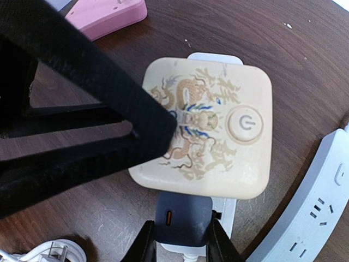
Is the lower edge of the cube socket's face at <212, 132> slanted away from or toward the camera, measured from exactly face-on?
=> Toward.
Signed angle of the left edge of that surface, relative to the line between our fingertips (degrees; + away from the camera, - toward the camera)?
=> 5
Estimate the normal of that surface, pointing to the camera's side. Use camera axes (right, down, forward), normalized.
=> x=-0.12, y=-0.20, z=-0.97
